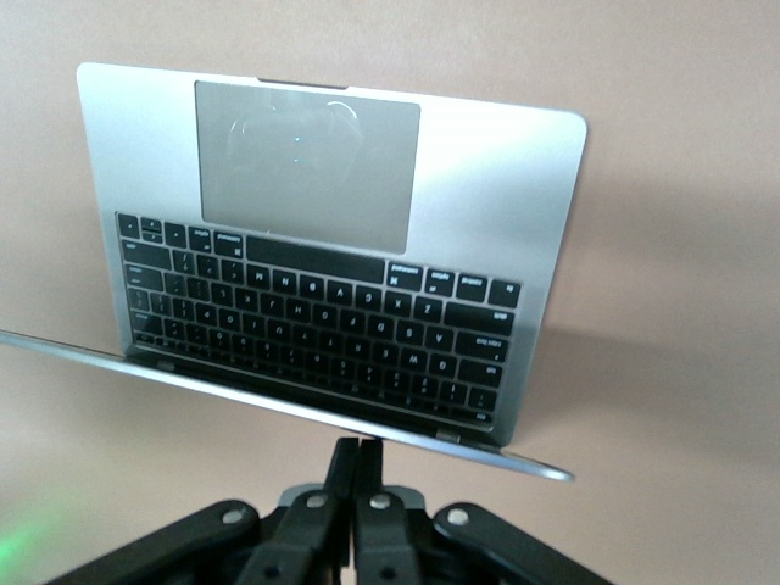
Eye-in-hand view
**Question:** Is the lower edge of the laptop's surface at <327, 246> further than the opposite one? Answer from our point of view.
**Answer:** yep

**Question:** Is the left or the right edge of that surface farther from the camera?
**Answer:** left

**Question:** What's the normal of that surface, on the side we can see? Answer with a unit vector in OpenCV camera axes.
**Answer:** x=-0.25, y=0.36, z=-0.90

